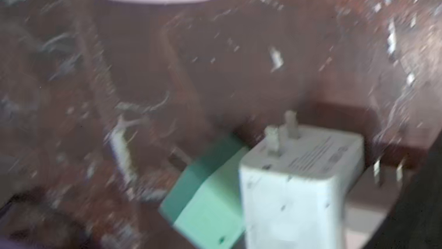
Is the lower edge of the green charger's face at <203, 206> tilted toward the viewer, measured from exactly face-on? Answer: no
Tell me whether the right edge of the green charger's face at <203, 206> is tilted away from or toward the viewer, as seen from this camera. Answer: toward
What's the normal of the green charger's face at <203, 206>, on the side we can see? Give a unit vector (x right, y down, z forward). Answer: [-0.67, 0.48, -0.57]
